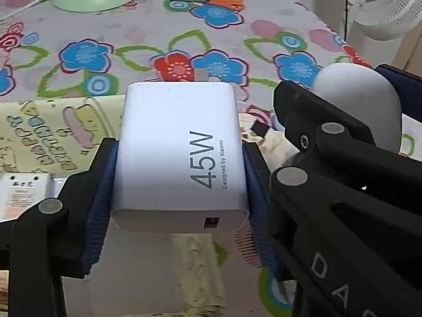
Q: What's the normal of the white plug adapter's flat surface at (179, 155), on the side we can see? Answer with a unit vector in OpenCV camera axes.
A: x=0.06, y=-0.48, z=-0.88
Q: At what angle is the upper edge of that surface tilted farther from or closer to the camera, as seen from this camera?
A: Farther from the camera by 29 deg
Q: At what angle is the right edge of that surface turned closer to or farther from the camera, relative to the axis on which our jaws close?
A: Closer to the camera by 2 deg
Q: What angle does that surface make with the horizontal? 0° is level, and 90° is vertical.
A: 6 deg
